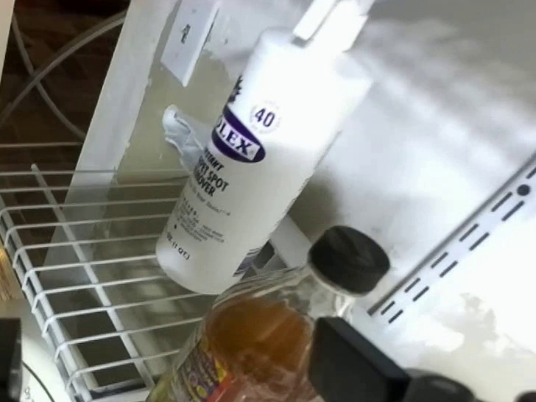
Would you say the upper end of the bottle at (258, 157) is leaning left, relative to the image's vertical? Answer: No.
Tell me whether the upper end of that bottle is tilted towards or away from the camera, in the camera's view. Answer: Towards.
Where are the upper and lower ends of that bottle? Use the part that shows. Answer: (349, 0) and (183, 286)
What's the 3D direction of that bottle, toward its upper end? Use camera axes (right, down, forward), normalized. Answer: x=0.46, y=-0.78, z=-0.43
